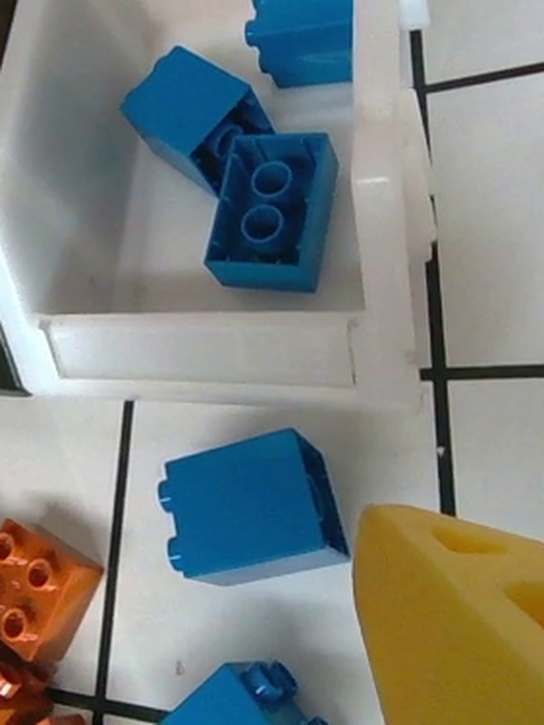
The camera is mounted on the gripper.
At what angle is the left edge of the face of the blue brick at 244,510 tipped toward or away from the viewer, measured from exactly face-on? away by 18°
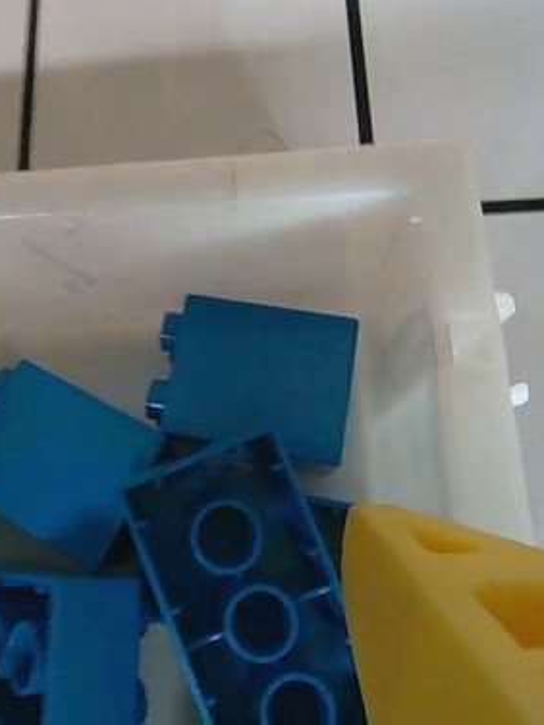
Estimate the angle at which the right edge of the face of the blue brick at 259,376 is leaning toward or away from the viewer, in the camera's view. toward by 2°
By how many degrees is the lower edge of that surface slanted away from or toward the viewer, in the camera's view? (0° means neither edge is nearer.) toward by 9°
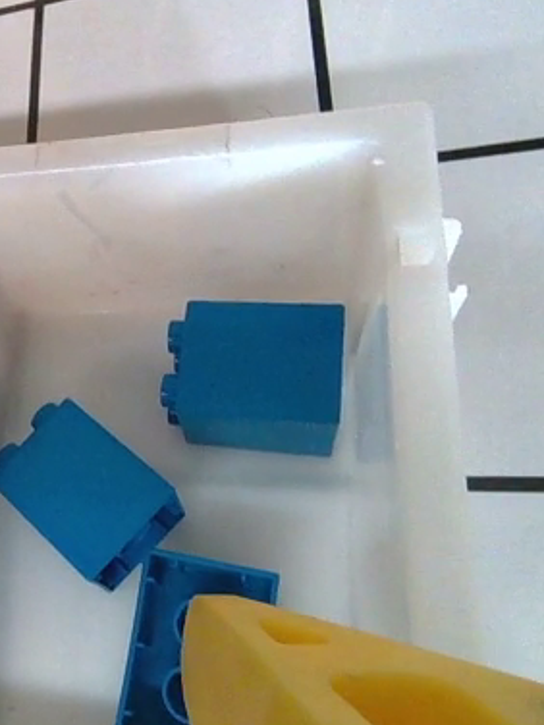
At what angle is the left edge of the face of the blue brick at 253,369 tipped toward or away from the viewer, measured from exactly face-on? away by 1°
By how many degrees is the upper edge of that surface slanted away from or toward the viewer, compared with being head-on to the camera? away by 21°
